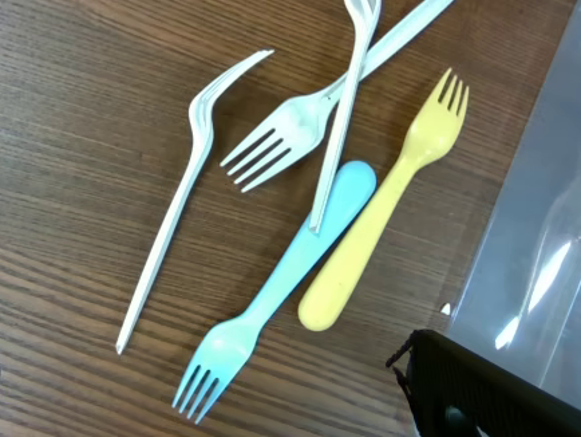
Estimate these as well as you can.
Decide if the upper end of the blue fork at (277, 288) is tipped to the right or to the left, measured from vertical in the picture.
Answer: To the right.
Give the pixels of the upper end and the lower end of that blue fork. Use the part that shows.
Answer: (374, 169) and (177, 409)
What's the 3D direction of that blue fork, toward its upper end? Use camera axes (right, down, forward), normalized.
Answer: x=0.62, y=-0.77, z=0.12
